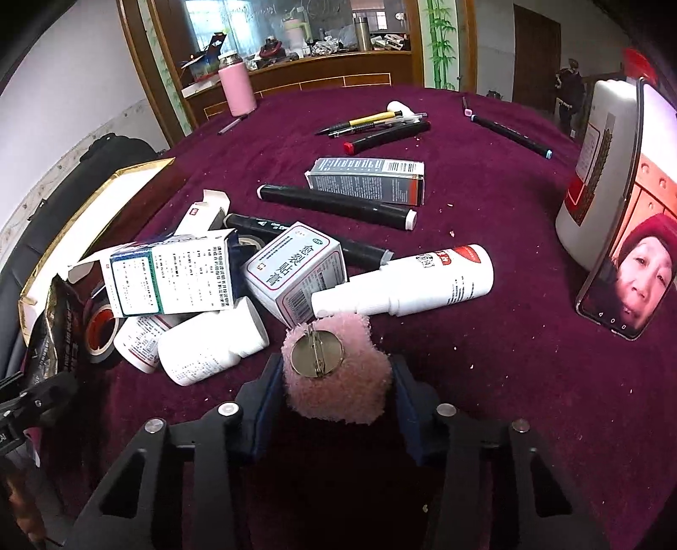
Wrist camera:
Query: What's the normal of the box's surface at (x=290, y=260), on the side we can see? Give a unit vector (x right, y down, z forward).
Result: [-0.15, -0.61, -0.78]
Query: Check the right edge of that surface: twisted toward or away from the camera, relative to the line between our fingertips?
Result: toward the camera
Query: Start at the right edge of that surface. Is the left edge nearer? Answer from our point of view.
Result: no
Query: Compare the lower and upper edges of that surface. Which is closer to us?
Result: the lower edge
